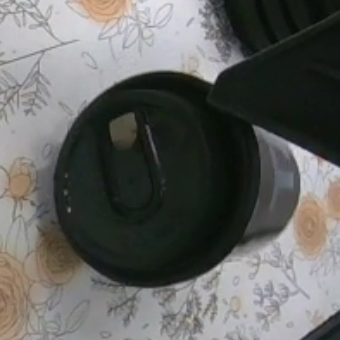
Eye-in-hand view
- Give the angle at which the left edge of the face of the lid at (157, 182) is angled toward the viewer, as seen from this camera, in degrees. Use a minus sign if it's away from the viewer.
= -12
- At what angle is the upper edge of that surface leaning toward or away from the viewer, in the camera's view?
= toward by 4 deg
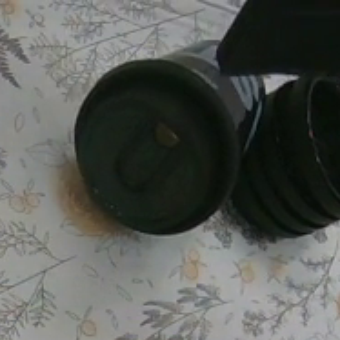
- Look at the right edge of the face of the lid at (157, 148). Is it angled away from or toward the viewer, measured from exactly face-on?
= toward
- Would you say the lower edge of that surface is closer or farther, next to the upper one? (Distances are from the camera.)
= farther
